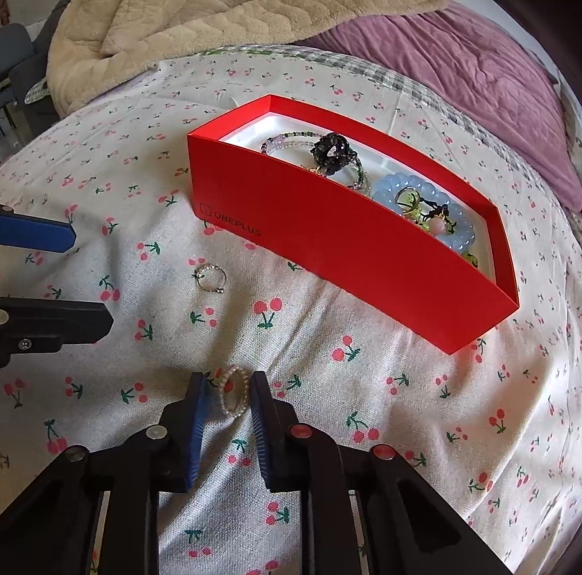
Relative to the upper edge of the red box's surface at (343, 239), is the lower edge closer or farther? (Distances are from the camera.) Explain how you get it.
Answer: Normal (right, down, forward): (-0.44, 0.69, -0.58)
Result: Farther.
